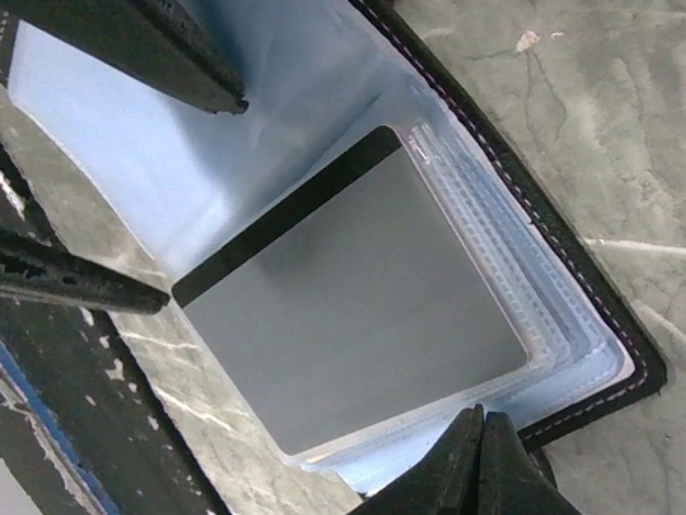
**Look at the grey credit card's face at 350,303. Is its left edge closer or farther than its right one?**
Farther.

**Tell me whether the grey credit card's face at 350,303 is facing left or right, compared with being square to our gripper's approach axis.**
Left.

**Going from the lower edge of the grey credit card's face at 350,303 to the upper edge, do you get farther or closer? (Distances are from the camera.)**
Closer.

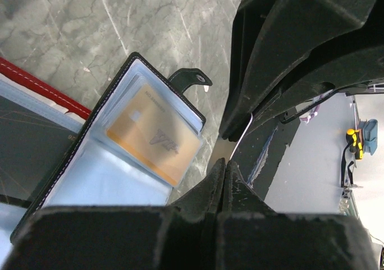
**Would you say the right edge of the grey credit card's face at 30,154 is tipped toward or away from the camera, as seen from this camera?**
Away.

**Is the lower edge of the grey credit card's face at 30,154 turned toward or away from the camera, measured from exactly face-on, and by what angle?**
6 degrees away.

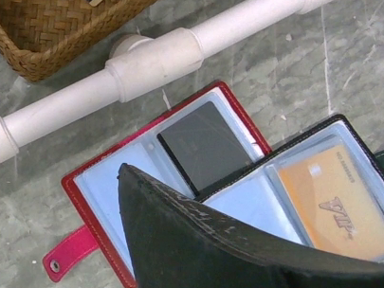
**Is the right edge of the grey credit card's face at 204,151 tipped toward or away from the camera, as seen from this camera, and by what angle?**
22 degrees away.

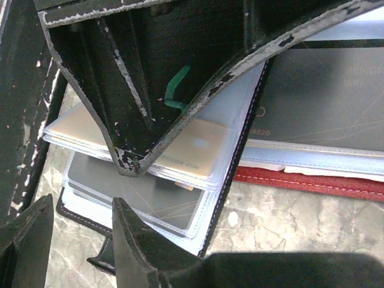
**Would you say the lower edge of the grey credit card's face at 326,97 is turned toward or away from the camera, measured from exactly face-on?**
Toward.

